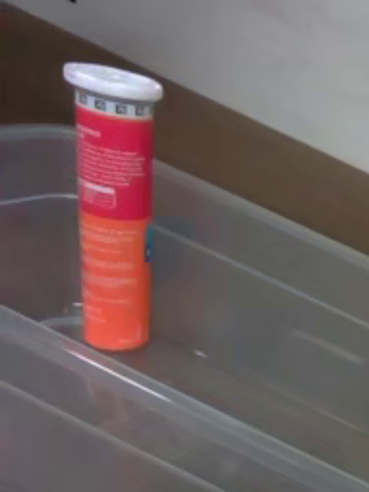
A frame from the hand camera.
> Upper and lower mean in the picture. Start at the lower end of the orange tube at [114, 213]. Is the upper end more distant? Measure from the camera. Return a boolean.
false
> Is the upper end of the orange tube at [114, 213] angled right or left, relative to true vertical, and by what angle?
0 deg
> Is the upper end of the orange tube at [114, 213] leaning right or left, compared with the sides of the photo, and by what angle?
1 deg left
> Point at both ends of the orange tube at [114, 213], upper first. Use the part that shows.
[112, 68] and [116, 350]
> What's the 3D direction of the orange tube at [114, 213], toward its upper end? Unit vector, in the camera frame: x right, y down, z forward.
[0.07, -0.88, -0.47]
